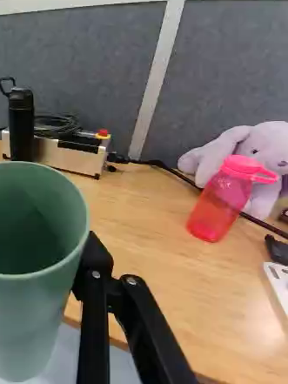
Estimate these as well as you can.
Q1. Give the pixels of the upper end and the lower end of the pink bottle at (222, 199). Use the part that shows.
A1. (246, 156) and (199, 239)

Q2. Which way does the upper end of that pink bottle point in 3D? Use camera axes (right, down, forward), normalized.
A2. x=0.28, y=-0.85, z=-0.44

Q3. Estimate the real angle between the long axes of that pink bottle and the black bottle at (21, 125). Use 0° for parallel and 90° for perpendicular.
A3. 5 degrees

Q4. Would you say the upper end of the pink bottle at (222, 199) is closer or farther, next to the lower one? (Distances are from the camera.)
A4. closer

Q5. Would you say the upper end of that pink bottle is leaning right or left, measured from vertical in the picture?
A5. right

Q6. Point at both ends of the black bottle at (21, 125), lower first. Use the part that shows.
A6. (23, 162) and (19, 86)

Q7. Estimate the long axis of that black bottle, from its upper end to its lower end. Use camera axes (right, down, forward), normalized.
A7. x=-0.21, y=0.85, z=0.48

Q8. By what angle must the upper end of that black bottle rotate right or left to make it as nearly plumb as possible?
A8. turn it 3 degrees right

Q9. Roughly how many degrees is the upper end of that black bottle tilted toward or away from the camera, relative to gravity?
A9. 3 degrees away

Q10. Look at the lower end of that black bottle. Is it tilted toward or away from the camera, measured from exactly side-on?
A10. away

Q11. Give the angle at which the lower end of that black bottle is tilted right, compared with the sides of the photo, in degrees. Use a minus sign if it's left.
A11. 3

